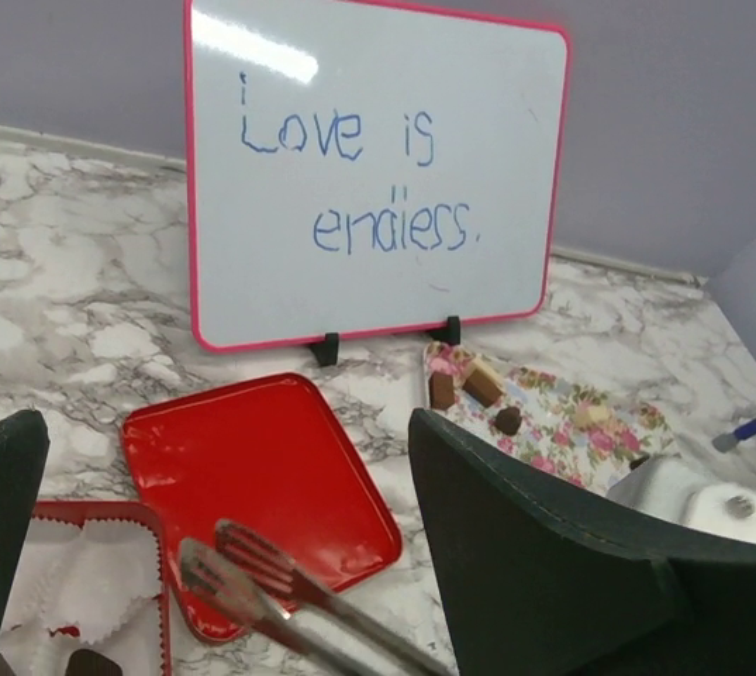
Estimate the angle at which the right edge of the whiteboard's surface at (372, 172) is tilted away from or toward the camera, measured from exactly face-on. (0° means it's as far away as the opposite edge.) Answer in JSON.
{"direction": "away", "degrees": 35}

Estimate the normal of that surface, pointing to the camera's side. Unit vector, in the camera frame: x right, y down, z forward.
[0.58, 0.21, -0.79]

